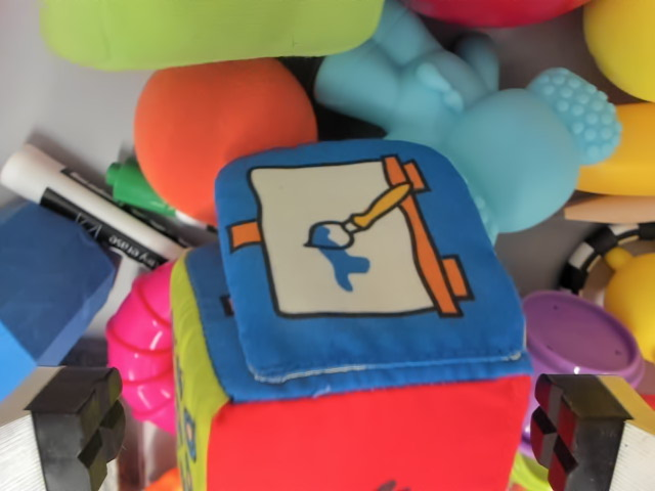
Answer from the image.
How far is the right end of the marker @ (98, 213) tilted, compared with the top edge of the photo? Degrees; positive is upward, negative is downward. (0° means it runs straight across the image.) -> -31
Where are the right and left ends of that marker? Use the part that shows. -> (177, 261) and (8, 159)
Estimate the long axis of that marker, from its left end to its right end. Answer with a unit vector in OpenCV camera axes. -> (0.83, 0.54, 0.16)
